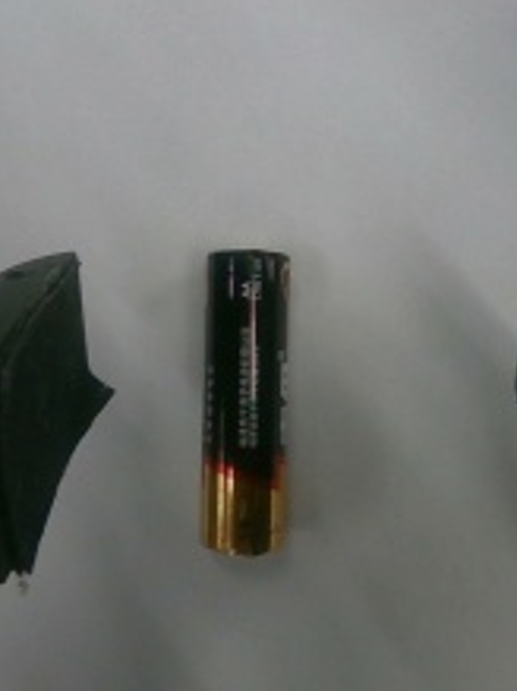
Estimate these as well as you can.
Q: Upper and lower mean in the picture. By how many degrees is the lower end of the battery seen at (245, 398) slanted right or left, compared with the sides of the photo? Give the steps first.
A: Ends: lower (241, 554); upper (248, 250)
Result: Left by 1 degree
